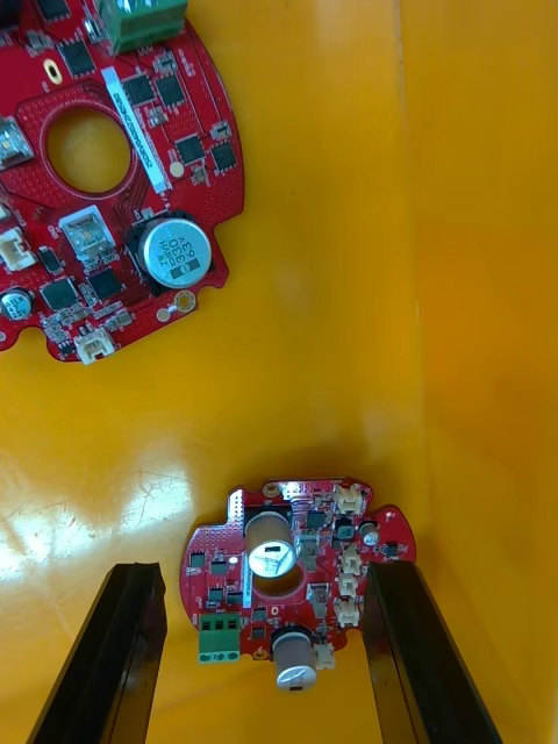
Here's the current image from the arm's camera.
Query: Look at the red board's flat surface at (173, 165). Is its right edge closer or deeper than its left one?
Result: Deeper.
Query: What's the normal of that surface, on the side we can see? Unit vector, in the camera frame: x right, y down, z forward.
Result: x=0.44, y=0.31, z=-0.85
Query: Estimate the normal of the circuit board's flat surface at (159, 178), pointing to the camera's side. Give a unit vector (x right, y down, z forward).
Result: x=0.44, y=0.30, z=-0.85
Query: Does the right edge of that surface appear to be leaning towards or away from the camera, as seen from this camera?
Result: Away.
